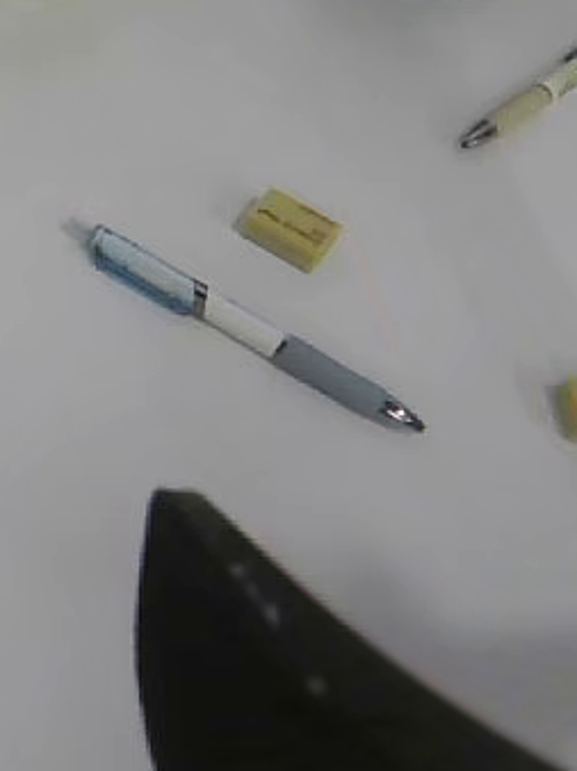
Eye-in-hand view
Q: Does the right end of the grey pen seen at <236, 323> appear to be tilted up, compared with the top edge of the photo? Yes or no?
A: No.
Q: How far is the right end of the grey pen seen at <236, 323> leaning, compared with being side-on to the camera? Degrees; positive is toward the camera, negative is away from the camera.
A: 7
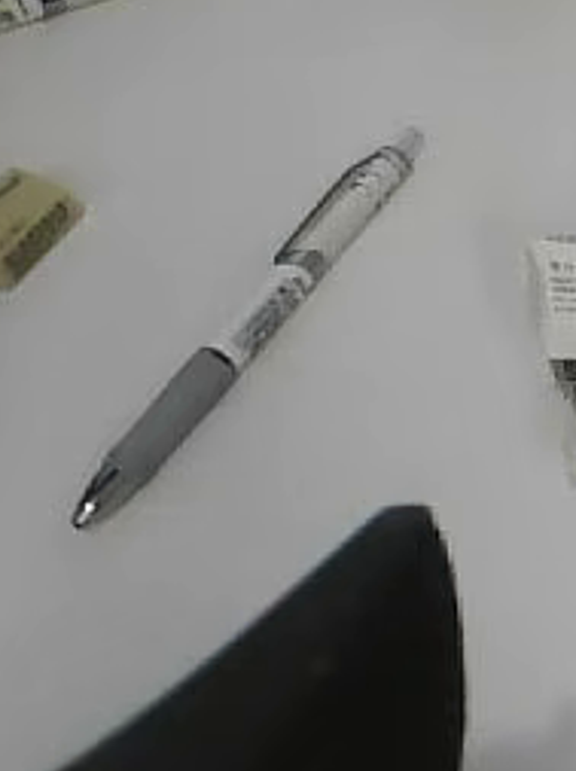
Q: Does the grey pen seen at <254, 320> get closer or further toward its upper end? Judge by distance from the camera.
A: Further.
